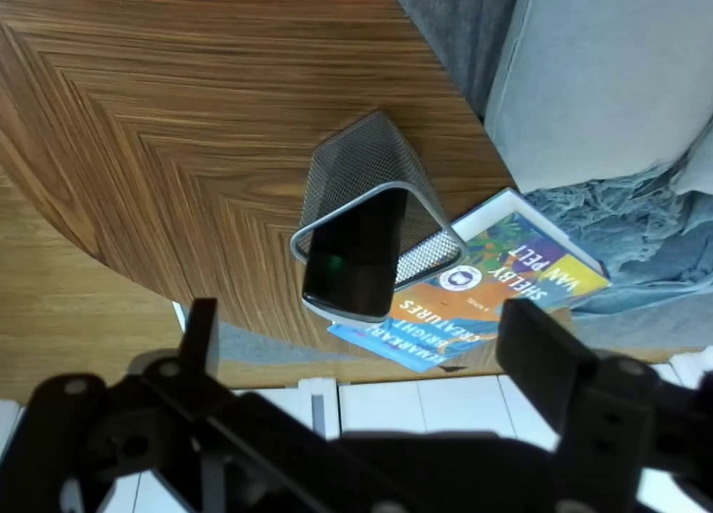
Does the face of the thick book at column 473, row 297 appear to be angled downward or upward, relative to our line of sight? downward
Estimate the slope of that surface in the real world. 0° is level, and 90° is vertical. 1°
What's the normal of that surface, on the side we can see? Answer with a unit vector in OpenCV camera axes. (0.07, 0.77, -0.63)
